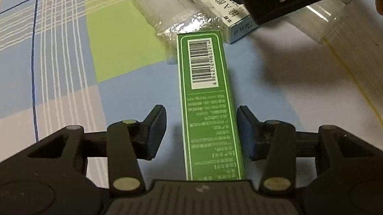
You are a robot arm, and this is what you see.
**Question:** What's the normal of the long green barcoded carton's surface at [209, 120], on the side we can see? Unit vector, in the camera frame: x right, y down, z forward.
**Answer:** [-0.08, -0.41, -0.91]

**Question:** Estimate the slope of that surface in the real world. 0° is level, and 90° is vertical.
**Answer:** 3°.

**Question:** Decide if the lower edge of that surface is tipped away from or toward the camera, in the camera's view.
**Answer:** Toward the camera.

